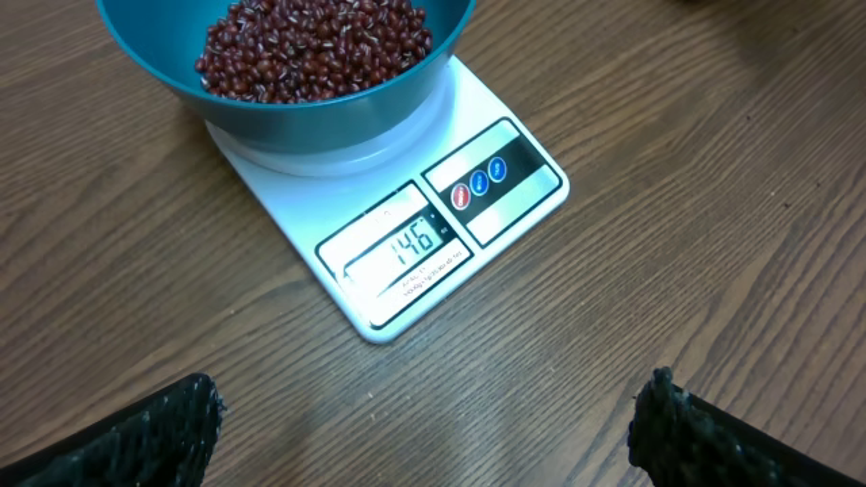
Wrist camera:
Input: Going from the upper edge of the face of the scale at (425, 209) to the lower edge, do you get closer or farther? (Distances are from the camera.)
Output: Closer.
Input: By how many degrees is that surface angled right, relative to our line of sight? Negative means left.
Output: 6
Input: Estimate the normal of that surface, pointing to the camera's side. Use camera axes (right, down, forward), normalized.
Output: (0.12, -0.28, -0.95)
